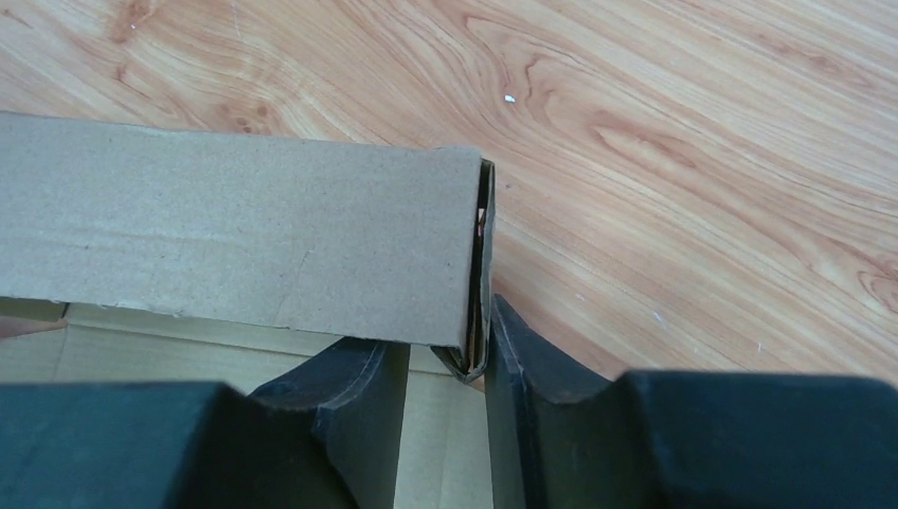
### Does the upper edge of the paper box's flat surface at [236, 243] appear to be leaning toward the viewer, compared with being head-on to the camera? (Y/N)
N

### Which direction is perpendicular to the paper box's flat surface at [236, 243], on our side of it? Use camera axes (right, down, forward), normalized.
x=0.03, y=-0.37, z=-0.93

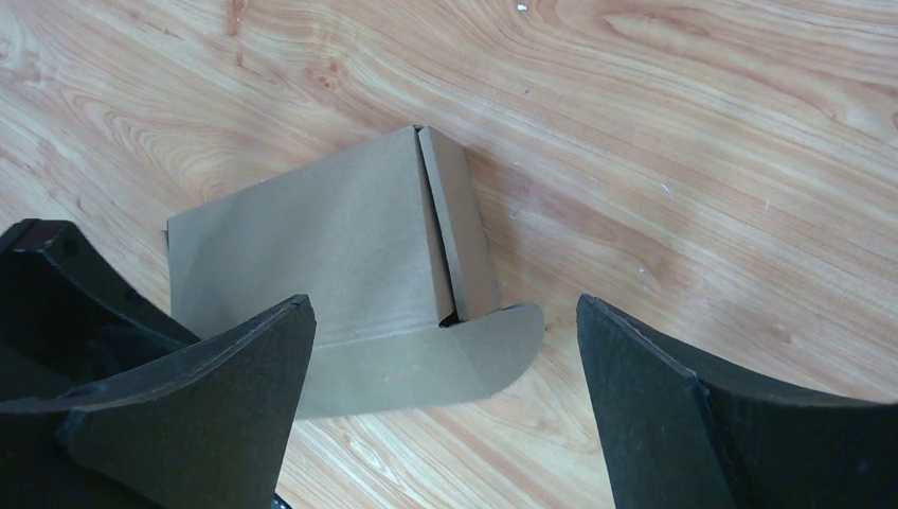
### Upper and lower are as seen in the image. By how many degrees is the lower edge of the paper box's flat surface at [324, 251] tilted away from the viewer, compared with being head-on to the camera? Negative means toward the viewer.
-10

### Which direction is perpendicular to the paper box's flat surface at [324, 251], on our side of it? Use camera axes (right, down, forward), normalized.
x=-0.39, y=-0.12, z=-0.91

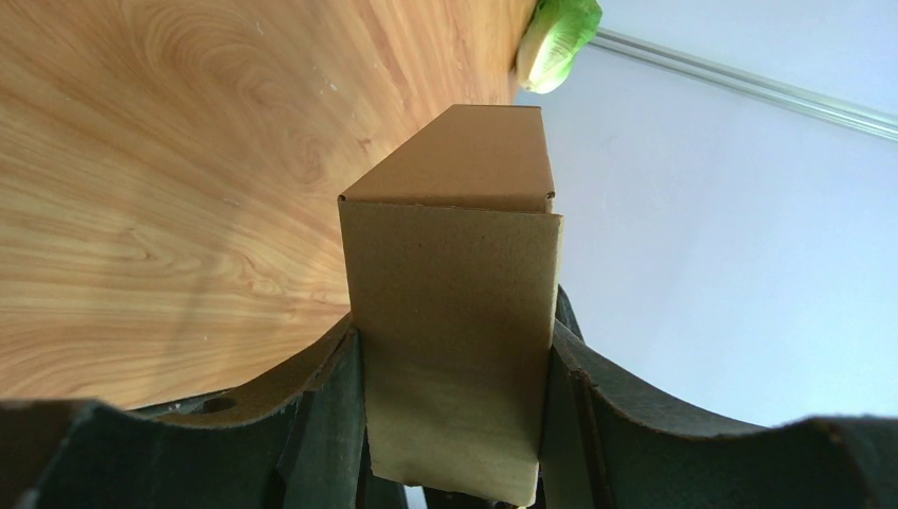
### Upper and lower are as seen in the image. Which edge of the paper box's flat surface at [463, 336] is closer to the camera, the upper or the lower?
upper

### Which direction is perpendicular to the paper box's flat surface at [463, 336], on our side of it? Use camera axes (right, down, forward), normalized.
x=-0.20, y=0.43, z=-0.88

